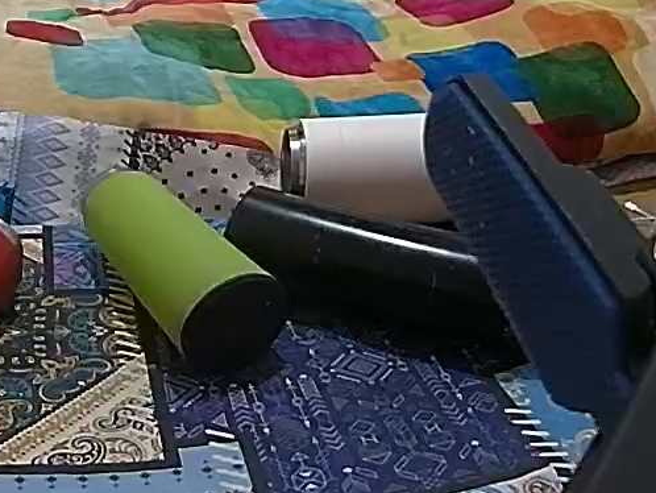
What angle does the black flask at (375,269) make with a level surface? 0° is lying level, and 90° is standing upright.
5 degrees
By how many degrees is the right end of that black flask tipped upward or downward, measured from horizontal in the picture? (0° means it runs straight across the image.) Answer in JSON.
{"direction": "down", "degrees": 19}
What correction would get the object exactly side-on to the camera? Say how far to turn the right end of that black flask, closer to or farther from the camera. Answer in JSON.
{"turn": "farther", "degrees": 14}
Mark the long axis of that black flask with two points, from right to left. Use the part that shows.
(522,314) and (230,216)
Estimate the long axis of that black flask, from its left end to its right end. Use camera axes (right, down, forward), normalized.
(0.89, 0.35, -0.30)
